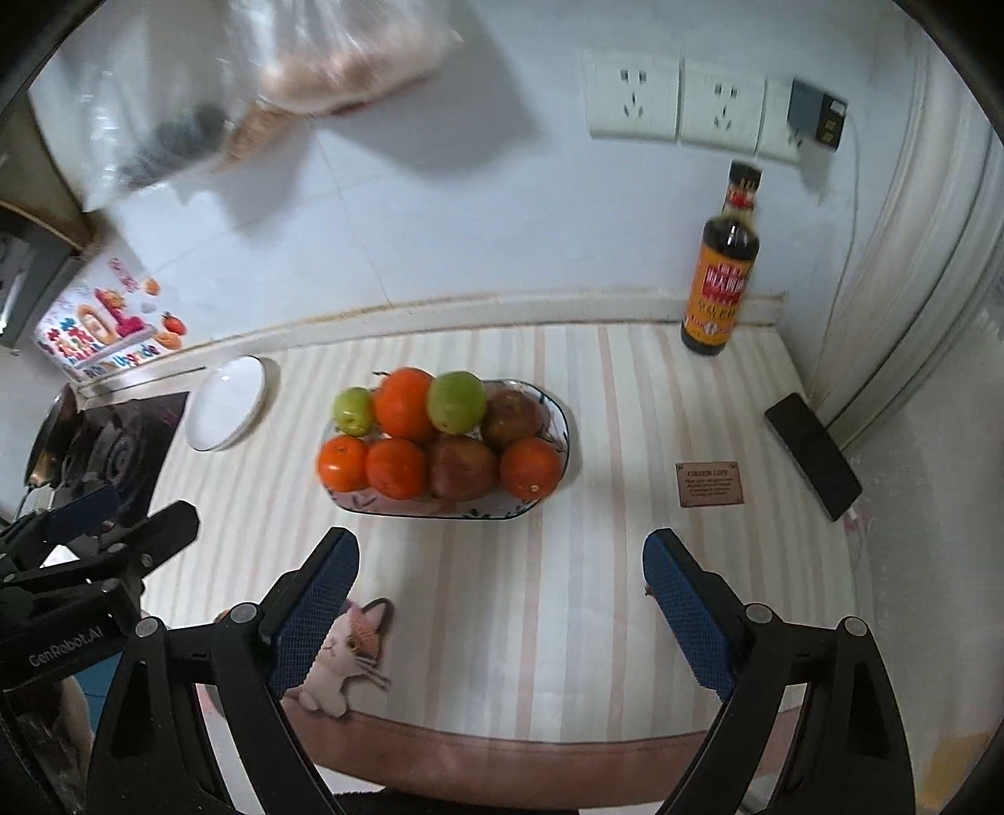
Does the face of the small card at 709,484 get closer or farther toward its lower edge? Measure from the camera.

closer

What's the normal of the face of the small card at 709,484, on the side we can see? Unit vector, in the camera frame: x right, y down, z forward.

x=-0.13, y=-0.54, z=-0.83

